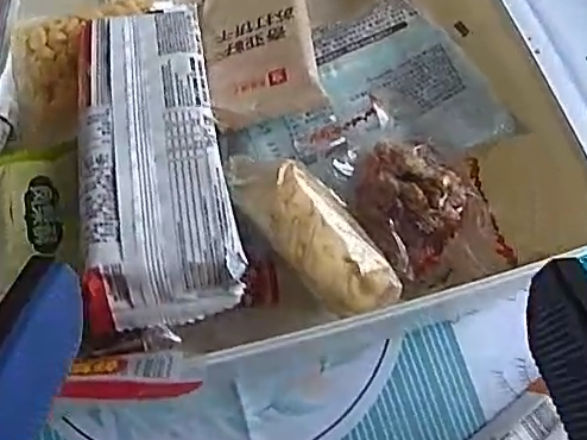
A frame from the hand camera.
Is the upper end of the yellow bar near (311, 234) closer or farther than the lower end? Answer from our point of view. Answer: closer
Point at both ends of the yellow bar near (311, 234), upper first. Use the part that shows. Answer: (236, 154) and (386, 313)
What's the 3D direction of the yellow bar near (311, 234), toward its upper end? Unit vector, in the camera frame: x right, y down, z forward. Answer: [-0.67, -0.72, -0.18]
